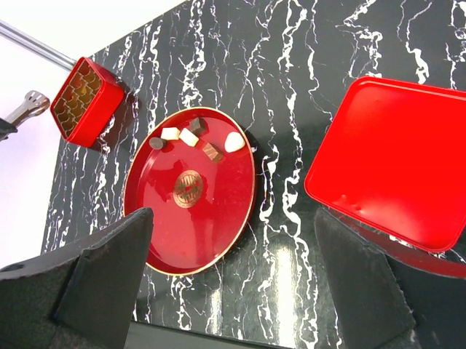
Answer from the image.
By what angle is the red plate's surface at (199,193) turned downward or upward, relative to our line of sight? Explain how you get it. Normal (right, down, forward): [-0.53, -0.23, -0.82]
Result: 13° up
